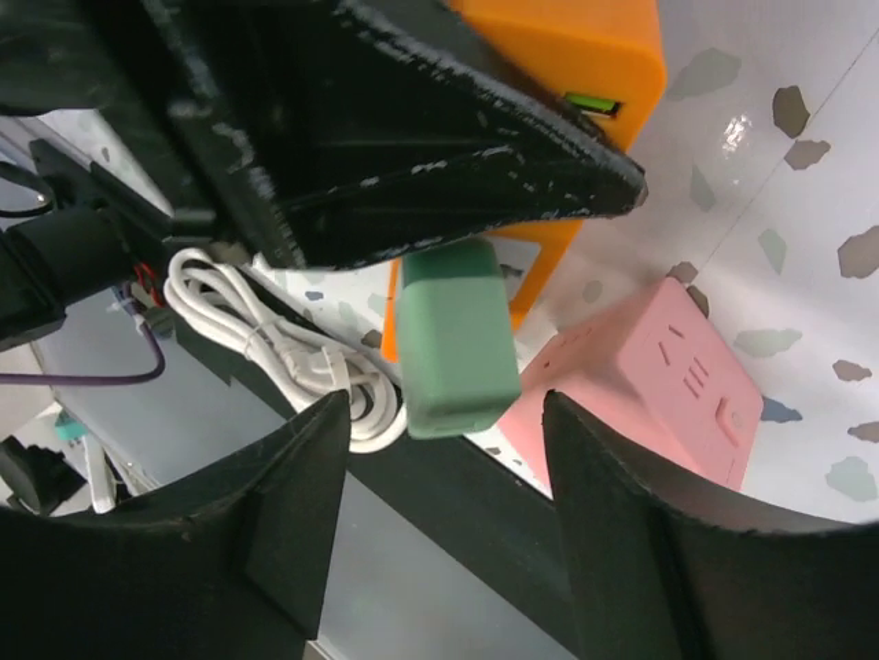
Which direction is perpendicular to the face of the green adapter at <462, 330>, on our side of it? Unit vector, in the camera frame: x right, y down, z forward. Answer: (0.12, -0.26, -0.96)
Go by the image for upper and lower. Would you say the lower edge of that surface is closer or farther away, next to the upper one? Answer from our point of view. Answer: Closer.
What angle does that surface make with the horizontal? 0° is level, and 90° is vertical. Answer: 63 degrees.
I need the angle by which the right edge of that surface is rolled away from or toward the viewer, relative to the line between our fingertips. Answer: 8 degrees away.
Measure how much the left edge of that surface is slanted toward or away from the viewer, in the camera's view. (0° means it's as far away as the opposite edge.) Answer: 9 degrees toward.
